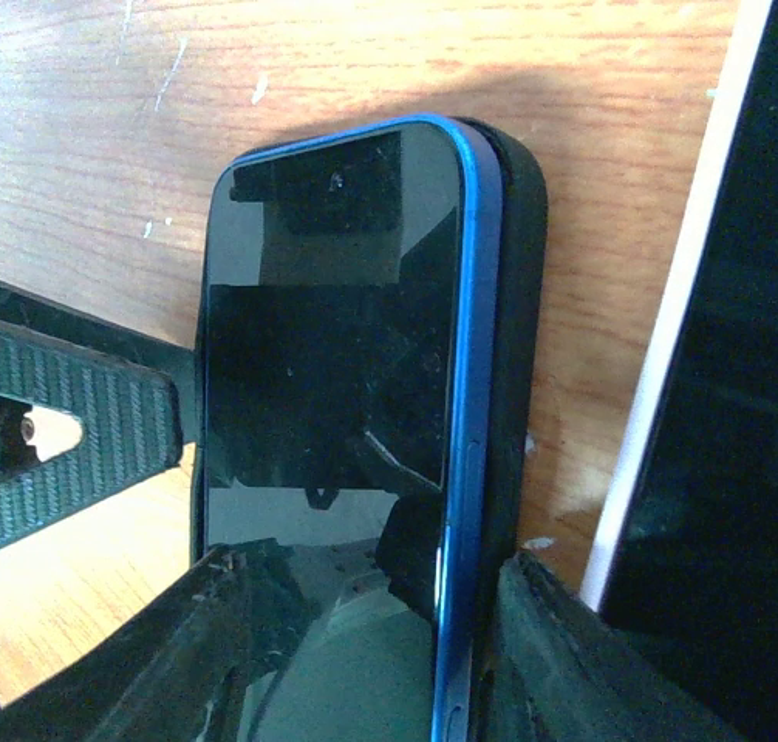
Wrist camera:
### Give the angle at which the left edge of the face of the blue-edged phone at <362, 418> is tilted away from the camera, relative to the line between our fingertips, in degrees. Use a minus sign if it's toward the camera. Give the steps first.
Normal (right, down, forward): x=-0.66, y=0.02, z=-0.75
Line between the fingertips: x=1.00, y=-0.01, z=0.01
Result: 42

